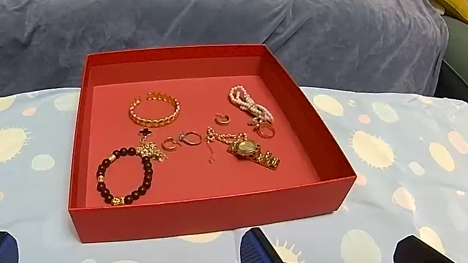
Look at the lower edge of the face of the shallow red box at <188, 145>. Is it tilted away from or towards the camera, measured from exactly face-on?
towards

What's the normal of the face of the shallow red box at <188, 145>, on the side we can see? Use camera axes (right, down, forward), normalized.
x=0.15, y=-0.75, z=-0.65

